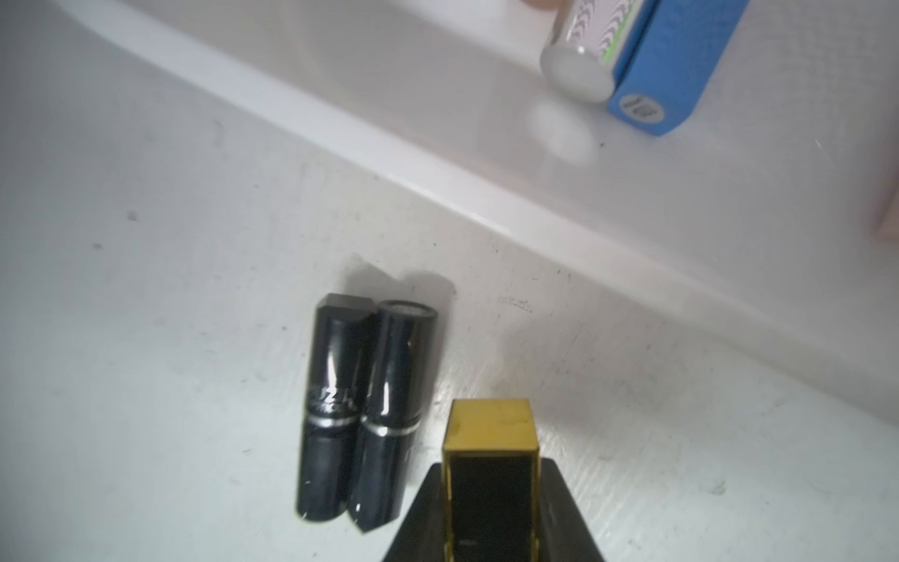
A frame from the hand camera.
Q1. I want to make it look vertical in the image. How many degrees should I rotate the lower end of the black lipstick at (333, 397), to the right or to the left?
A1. turn it 8 degrees to the right

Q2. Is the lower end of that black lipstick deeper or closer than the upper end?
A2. deeper

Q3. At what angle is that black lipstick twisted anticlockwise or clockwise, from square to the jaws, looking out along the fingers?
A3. 12 degrees clockwise

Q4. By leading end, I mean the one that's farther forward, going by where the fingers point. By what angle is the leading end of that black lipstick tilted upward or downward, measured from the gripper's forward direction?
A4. 71 degrees upward

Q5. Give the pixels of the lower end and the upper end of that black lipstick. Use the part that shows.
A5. (317, 521) and (348, 295)

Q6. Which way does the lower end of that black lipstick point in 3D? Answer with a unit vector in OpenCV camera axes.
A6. (-0.19, 0.98, 0.10)

